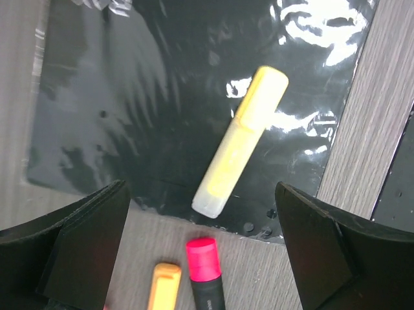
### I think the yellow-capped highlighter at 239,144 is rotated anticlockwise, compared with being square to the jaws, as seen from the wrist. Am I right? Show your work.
Ends: upper 277,69; lower 203,214
Axis, lower to upper (right, down, forward): [0.43, -0.88, -0.18]
Fingers: [-0.01, -0.77, 0.64]
Result: nope

